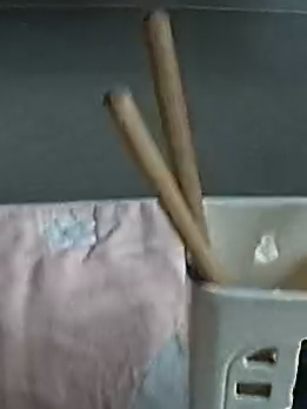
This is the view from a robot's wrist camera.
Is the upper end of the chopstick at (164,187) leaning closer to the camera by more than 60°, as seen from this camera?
No.
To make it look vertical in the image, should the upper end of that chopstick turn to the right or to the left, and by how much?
Turn it 29° right.
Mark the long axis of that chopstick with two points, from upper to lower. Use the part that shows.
(111,90) and (220,283)
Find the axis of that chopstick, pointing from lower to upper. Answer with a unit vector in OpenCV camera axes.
x=-0.37, y=-0.61, z=-0.70
